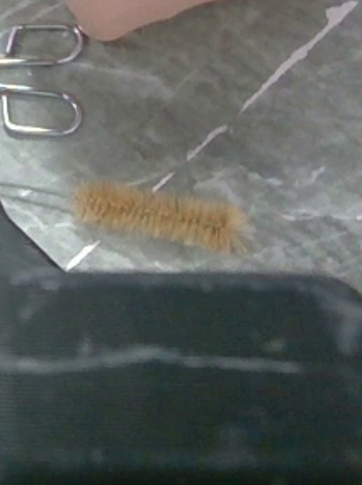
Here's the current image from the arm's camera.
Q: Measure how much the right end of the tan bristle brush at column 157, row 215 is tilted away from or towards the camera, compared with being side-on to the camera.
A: towards by 2 degrees
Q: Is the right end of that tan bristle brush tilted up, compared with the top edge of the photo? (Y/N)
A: N
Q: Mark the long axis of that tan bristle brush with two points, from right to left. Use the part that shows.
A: column 245, row 232 and column 74, row 198
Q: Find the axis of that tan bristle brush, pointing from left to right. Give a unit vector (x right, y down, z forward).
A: x=0.98, y=0.18, z=0.01
